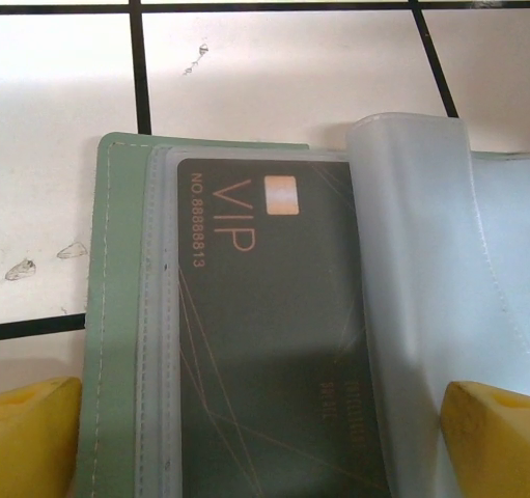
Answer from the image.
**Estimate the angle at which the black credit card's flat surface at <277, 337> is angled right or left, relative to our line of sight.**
Right by 11°

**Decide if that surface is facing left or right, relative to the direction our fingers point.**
Right

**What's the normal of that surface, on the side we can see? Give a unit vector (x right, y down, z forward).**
[0.16, -0.31, -0.94]

